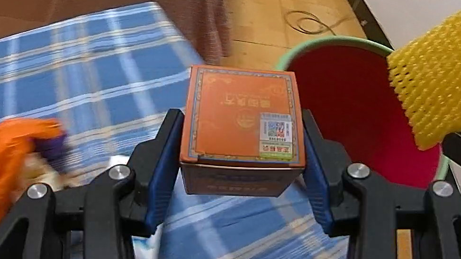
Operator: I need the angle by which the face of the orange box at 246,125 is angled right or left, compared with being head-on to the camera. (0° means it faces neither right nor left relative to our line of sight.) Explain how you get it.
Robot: Normal (right, down, forward): [0.05, -0.39, -0.92]
Result: 6° right.
